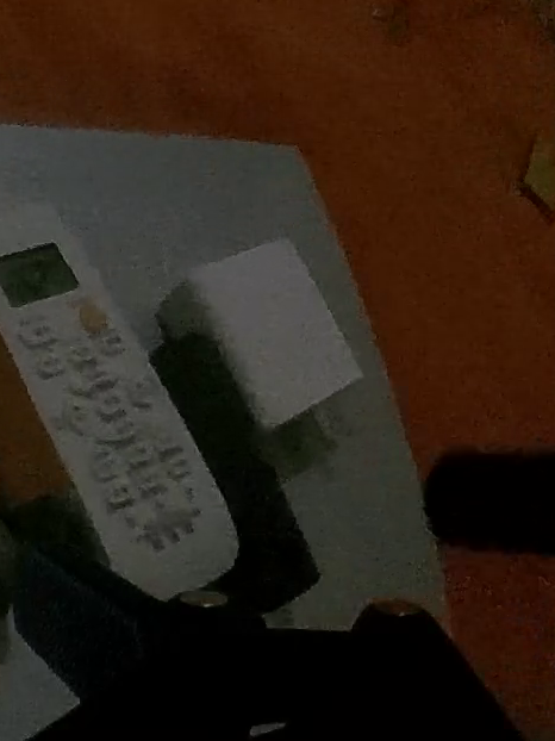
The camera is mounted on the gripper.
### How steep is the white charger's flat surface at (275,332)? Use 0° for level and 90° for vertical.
3 deg

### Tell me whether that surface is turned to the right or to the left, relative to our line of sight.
right

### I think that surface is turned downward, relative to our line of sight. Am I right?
no

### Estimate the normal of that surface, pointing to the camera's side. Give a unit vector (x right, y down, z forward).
(0.56, -0.36, -0.74)

